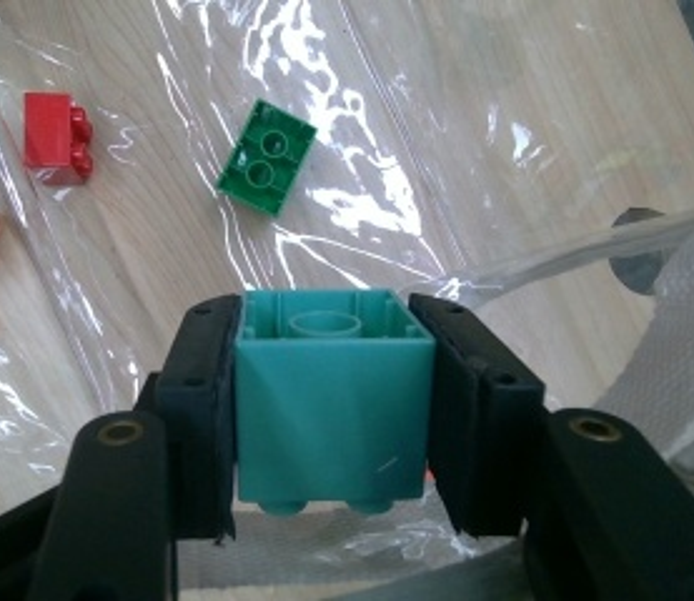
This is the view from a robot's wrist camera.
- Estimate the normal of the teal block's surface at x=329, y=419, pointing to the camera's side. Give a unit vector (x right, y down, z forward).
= (0.15, 0.20, -0.97)
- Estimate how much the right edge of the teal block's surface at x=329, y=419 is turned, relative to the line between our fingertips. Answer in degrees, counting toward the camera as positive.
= -1
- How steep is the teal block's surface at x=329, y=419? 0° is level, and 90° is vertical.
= 17 degrees
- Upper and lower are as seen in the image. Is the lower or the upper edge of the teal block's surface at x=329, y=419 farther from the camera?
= Lower
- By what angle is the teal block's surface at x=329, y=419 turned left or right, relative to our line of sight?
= 7 degrees right
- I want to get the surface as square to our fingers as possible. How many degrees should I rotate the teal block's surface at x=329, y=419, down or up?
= Turn it 6 degrees down
